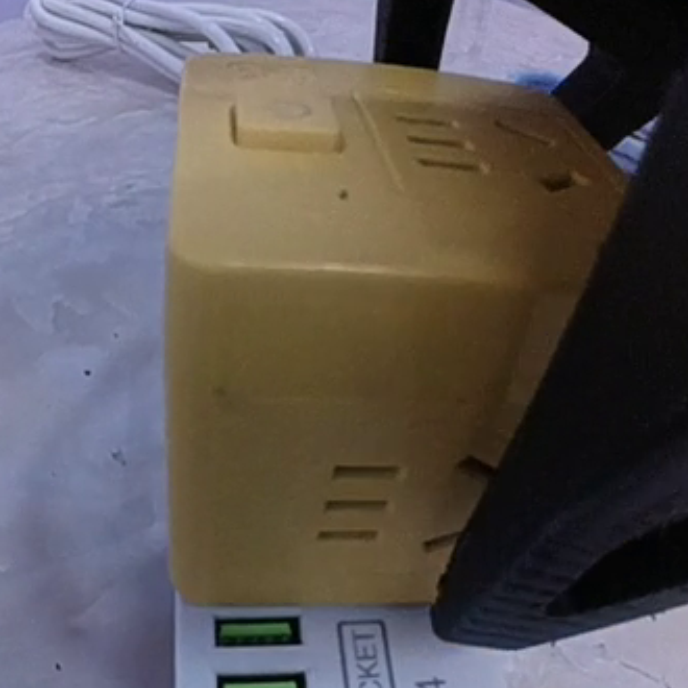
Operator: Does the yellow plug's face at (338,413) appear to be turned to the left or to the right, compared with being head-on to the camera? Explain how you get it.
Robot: Normal (right, down, forward): [0.11, 0.64, -0.76]
Result: Right.
